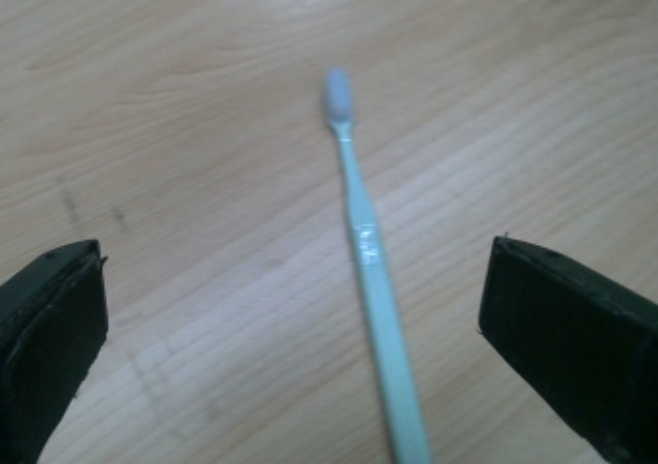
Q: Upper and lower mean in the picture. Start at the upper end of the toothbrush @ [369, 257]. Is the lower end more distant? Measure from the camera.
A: no
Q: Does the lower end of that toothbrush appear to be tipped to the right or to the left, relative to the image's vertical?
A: right
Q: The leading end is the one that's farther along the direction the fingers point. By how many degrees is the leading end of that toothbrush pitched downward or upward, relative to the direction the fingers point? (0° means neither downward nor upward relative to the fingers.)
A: up by 51°
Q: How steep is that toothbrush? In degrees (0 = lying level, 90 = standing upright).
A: 0°
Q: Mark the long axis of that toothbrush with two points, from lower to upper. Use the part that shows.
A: [412, 463] and [329, 69]
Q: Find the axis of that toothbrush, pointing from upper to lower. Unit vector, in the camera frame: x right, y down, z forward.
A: x=0.16, y=0.93, z=-0.34
